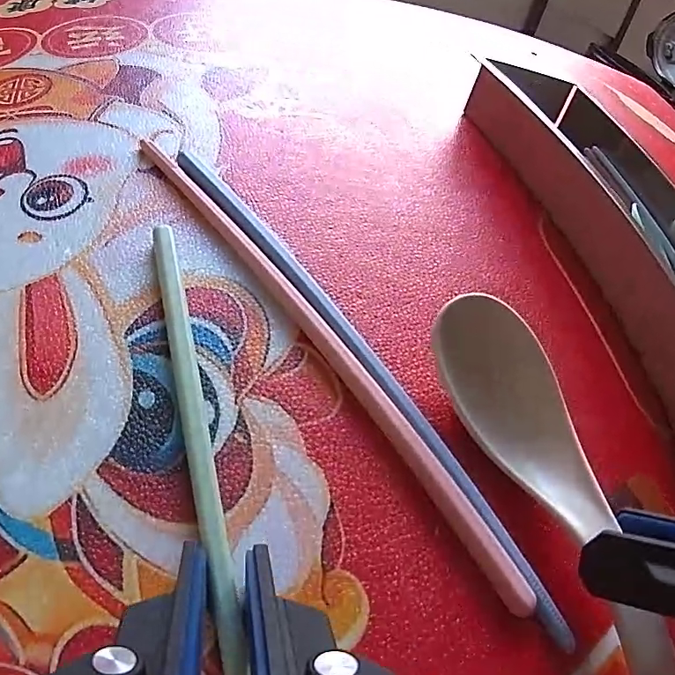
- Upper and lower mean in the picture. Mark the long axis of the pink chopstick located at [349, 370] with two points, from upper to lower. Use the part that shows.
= [143, 141] and [531, 616]
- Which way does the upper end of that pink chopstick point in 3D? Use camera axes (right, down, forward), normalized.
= [-0.60, -0.71, 0.37]
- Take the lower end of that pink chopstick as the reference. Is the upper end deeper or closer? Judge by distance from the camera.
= Deeper.
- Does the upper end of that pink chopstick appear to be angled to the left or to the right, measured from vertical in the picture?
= To the left.
